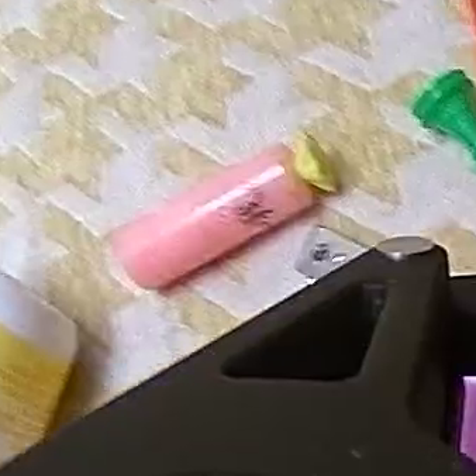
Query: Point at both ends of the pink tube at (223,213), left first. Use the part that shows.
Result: (121,268) and (327,158)
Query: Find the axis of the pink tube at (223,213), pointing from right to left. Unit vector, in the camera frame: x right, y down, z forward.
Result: x=-0.83, y=0.43, z=0.35
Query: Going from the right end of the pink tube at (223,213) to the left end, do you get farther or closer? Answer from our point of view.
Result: Farther
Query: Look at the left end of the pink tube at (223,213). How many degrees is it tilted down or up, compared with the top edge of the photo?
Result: Down by 28 deg
